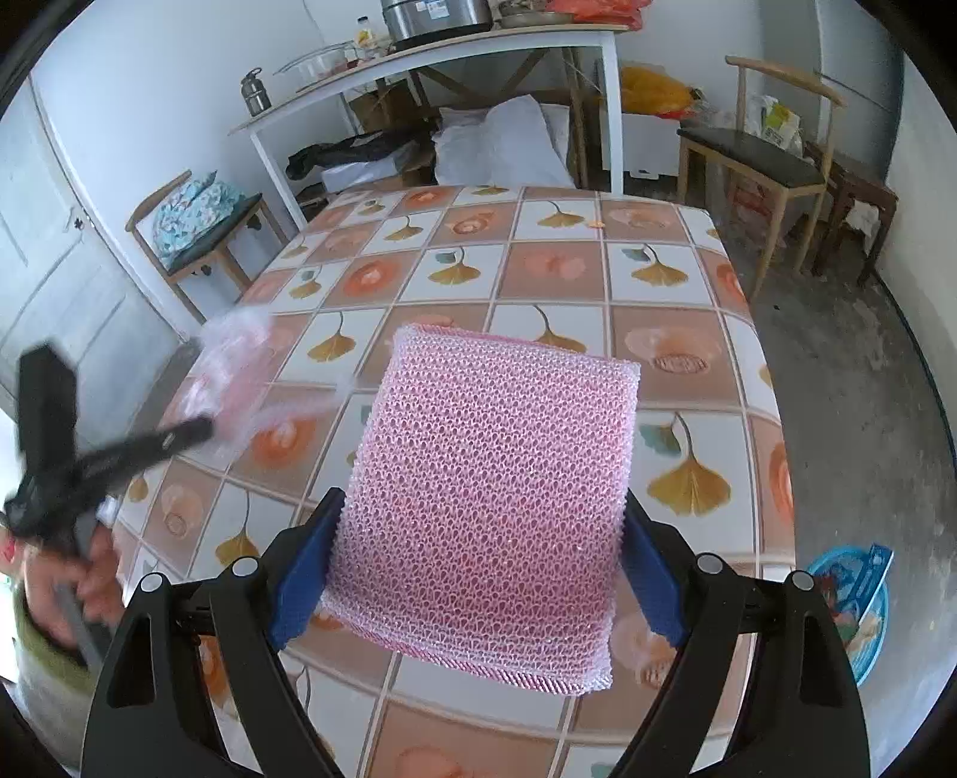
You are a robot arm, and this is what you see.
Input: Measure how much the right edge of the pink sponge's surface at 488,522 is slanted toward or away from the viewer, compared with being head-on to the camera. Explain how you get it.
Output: Normal (right, down, forward): x=-0.07, y=-0.43, z=-0.90
Result: Toward the viewer by 3°
